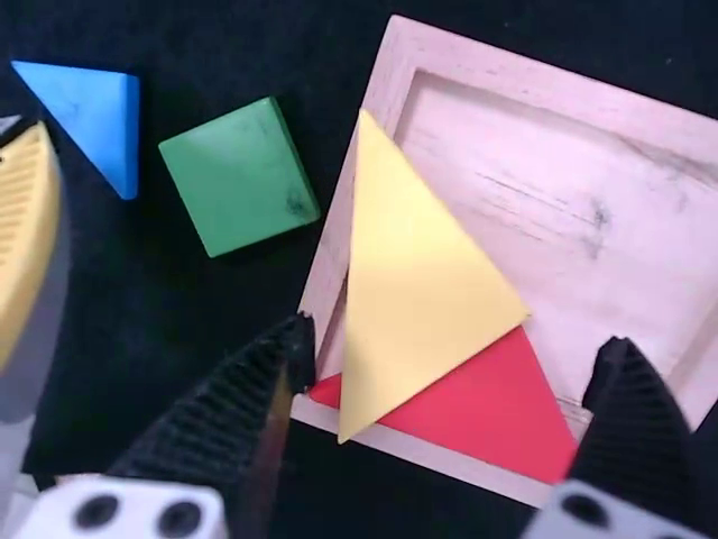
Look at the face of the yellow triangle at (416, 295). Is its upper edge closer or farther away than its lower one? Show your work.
Normal (right, down, forward): (-0.12, 0.27, -0.96)
Result: Closer.
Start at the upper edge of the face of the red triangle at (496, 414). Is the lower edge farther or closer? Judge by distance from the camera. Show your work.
Normal (right, down, forward): (-0.12, 0.33, -0.94)
Result: Farther.
